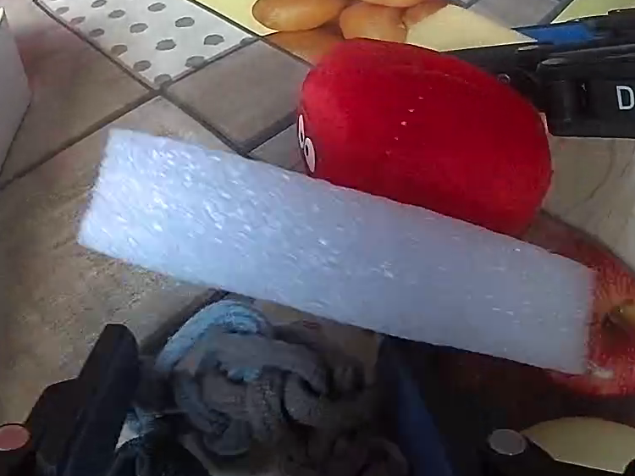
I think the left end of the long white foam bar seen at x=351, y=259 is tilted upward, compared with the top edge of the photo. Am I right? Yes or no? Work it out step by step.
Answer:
Ends: left x=89, y=186; right x=611, y=327
Result: Yes
